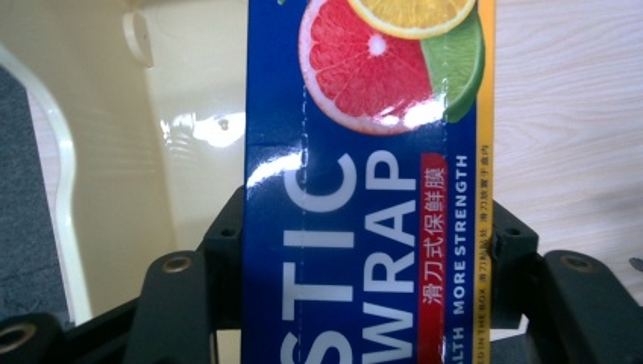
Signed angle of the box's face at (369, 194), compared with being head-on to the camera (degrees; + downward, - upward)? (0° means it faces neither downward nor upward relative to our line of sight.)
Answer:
2
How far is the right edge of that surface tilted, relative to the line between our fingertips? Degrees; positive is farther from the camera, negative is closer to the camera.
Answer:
-1
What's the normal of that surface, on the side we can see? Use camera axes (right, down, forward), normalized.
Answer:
(-0.01, 0.00, -1.00)
